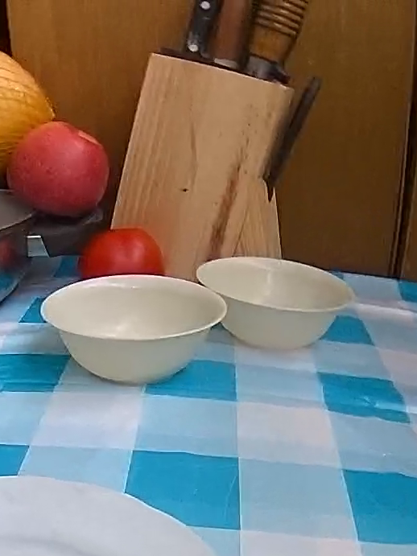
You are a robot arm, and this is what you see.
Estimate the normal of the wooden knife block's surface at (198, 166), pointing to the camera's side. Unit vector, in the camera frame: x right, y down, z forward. [-0.23, 0.29, -0.93]
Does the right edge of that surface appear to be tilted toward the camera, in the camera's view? yes
